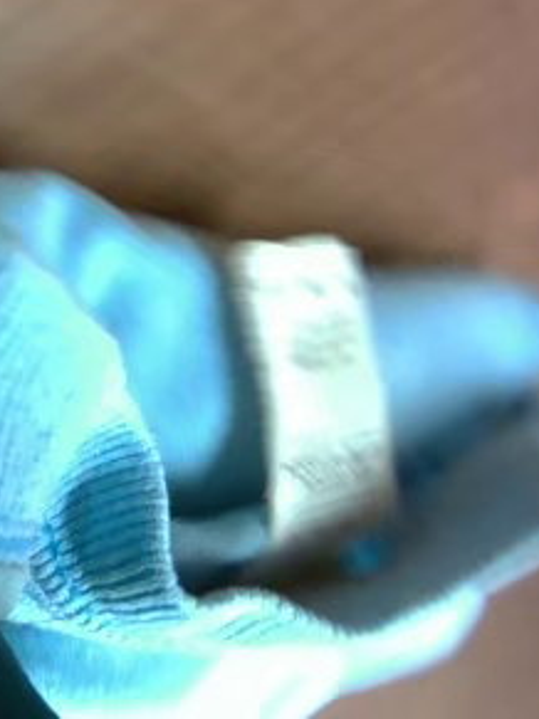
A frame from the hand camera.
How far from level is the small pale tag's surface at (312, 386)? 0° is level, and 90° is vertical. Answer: 20°
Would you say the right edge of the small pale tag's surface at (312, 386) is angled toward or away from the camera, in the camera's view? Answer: away
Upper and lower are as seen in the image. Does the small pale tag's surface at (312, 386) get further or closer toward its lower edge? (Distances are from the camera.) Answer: further
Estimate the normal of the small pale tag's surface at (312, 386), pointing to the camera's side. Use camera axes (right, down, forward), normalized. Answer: [0.74, 0.24, -0.63]
